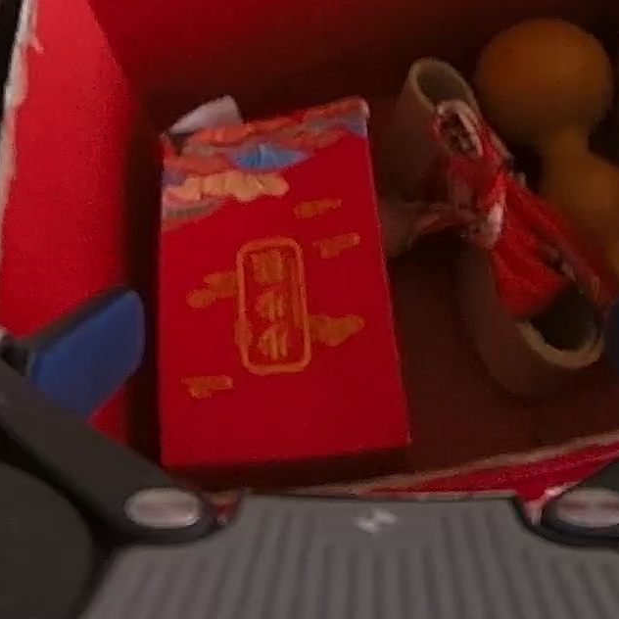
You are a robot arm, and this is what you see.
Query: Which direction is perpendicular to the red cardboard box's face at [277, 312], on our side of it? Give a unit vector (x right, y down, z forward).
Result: x=-0.18, y=-0.34, z=-0.92
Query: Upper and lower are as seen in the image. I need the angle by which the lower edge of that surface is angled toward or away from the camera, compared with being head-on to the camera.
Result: 20° toward
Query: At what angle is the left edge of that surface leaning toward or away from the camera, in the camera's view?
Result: 14° away
